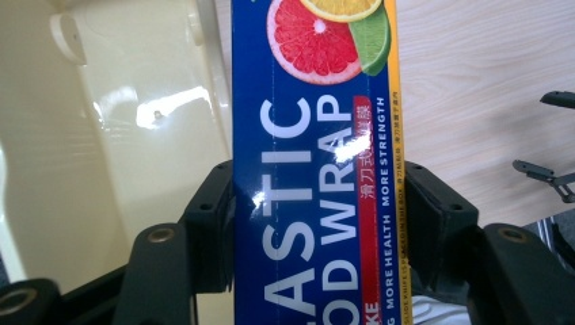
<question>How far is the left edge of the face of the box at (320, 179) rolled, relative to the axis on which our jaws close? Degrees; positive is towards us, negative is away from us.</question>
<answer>3</answer>
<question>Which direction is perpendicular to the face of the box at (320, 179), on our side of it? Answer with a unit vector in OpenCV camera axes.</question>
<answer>[0.04, -0.10, -0.99]</answer>
